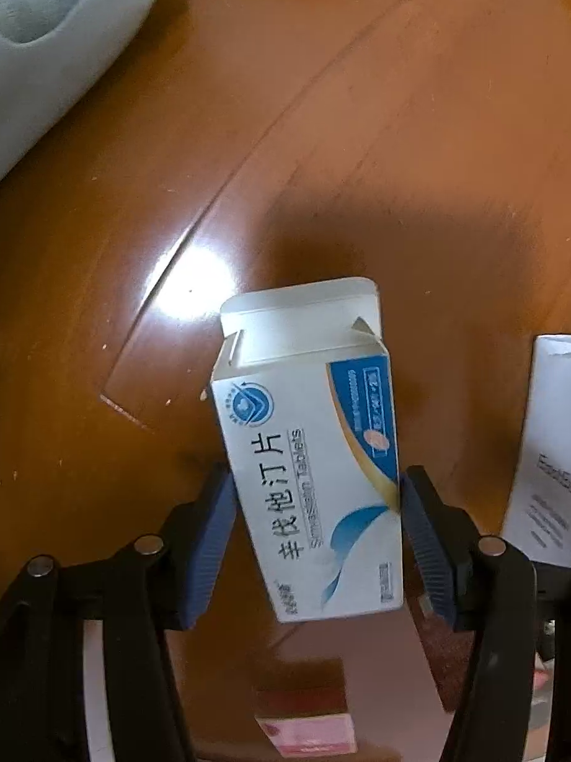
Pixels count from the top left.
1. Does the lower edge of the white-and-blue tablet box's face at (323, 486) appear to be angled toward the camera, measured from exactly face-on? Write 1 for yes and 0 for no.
0
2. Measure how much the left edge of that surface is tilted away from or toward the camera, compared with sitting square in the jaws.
1° toward the camera
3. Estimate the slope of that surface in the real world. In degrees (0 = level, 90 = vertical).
2°
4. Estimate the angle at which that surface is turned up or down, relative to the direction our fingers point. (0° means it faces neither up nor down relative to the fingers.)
1° up
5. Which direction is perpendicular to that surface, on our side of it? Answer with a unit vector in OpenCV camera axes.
x=-0.04, y=0.27, z=-0.96
